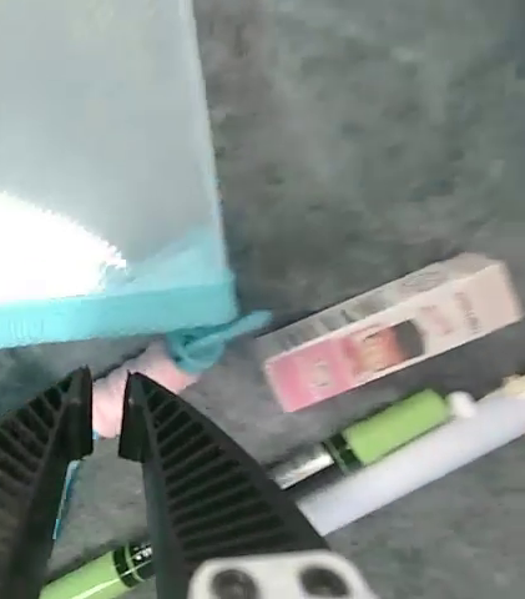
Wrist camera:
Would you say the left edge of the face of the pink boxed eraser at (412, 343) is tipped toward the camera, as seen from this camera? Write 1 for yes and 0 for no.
1
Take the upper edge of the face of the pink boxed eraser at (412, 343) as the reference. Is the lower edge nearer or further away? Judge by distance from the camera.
Further away
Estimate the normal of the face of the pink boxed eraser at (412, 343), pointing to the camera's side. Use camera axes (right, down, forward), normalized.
(0.19, 0.17, -0.97)
